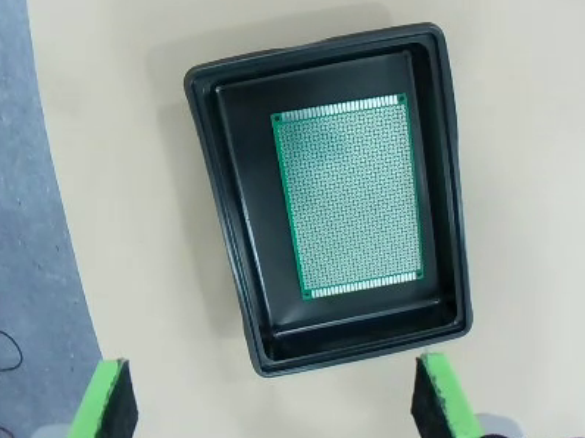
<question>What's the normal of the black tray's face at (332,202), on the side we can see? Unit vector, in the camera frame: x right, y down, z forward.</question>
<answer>(0.04, 0.34, -0.94)</answer>
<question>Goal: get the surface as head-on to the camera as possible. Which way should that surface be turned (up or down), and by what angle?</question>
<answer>Turn it up by 18°.</answer>
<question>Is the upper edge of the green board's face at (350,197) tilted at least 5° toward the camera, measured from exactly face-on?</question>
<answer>Yes.</answer>
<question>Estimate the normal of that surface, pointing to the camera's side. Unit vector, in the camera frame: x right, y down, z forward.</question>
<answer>(0.04, 0.33, -0.94)</answer>
